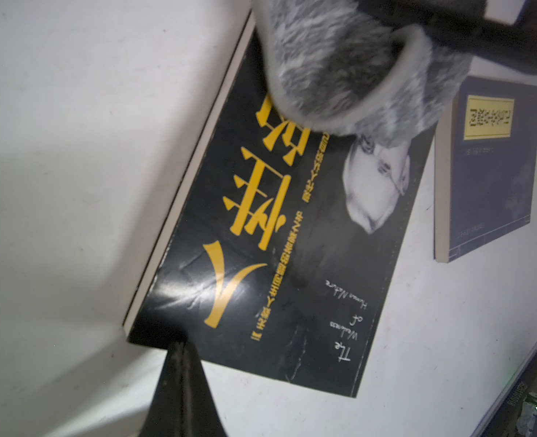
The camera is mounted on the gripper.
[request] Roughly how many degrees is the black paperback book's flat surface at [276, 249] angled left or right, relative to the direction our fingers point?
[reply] Right by 25°.
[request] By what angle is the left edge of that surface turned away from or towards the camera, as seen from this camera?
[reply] Towards by 44°.
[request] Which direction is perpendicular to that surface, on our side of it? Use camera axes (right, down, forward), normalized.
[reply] (0.67, 0.07, -0.74)
